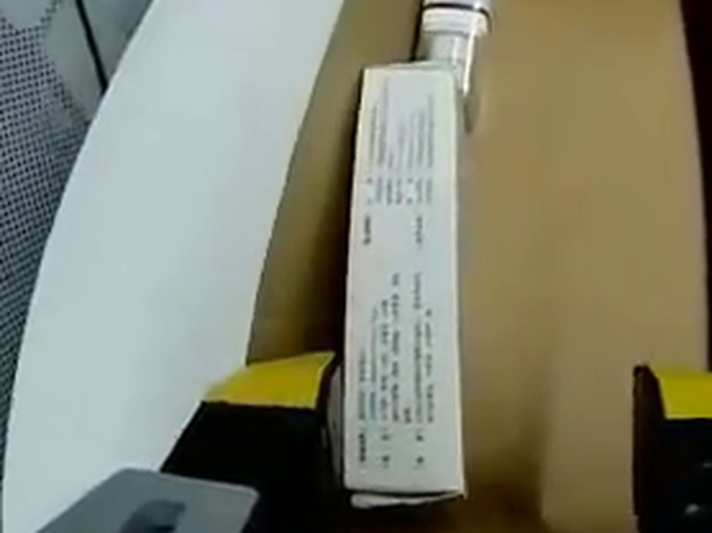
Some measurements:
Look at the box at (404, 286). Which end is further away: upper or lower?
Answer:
upper
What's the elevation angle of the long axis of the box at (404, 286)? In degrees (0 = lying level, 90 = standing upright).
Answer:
3 deg
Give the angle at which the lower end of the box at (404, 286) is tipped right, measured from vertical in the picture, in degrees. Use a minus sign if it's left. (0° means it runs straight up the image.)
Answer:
0
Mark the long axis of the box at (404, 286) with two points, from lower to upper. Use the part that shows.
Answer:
(407, 505) and (410, 65)
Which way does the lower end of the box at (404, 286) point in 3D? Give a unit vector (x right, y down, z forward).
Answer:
[-0.06, 0.95, -0.32]
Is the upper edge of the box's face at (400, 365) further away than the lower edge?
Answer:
yes
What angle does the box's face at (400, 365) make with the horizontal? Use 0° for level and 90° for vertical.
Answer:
6 deg
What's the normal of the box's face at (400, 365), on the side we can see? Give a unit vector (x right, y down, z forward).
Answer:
[-0.19, -0.36, -0.91]
